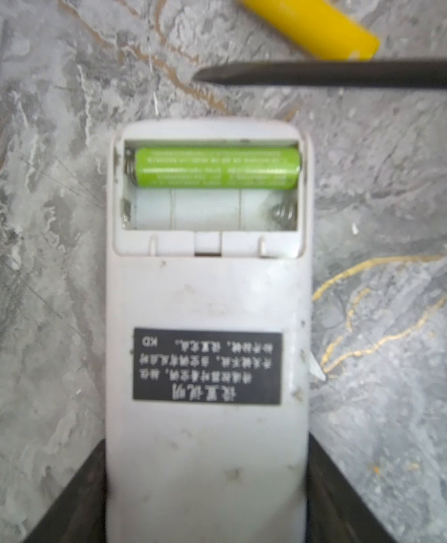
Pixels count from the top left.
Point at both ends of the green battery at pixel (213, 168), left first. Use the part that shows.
(127, 167) and (300, 169)
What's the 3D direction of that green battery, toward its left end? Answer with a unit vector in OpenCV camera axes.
x=-1.00, y=-0.03, z=-0.01
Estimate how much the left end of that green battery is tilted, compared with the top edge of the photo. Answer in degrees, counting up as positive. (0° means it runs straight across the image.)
1
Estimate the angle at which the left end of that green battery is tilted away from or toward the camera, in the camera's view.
Away by 2 deg
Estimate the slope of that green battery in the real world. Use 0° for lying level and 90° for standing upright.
3 deg
